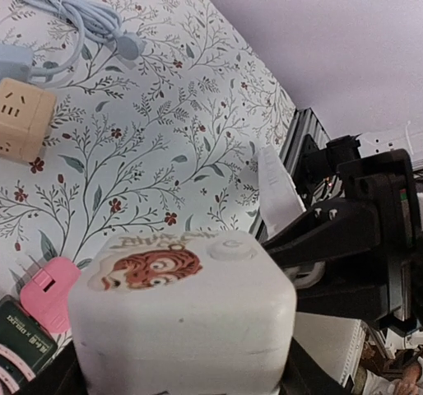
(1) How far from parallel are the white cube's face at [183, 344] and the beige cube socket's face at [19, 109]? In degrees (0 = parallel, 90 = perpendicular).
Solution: 41°.
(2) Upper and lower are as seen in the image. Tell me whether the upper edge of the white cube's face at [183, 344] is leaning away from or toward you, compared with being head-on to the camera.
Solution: Toward.
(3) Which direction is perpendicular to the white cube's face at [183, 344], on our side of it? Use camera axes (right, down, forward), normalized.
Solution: (0.11, 0.12, -0.99)
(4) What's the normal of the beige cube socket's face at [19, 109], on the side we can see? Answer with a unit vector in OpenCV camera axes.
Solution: (0.65, -0.22, -0.73)
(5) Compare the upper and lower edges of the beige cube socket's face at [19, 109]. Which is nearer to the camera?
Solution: Lower.
